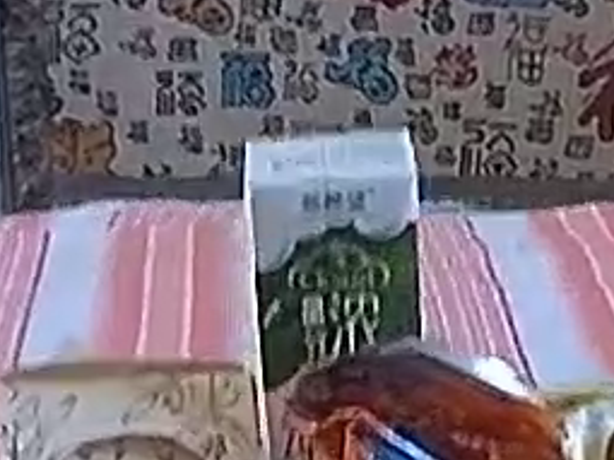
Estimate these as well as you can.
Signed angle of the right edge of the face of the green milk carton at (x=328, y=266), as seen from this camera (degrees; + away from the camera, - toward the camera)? 3
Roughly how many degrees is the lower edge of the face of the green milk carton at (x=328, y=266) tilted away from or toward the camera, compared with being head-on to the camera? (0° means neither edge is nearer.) away by 23 deg
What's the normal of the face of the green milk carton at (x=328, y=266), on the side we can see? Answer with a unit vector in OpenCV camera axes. [0.03, 0.37, -0.93]
